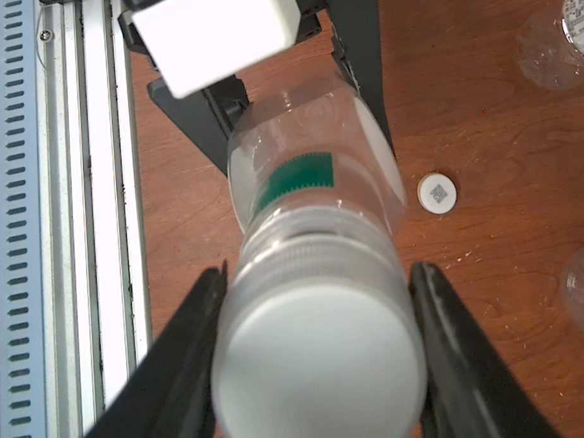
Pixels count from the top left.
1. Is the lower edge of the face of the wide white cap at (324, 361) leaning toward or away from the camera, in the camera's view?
away from the camera
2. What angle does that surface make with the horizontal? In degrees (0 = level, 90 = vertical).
14 degrees
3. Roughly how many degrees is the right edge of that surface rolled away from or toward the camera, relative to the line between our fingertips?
2 degrees away from the camera
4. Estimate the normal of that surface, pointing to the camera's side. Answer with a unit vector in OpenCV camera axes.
[-0.04, 0.37, -0.93]
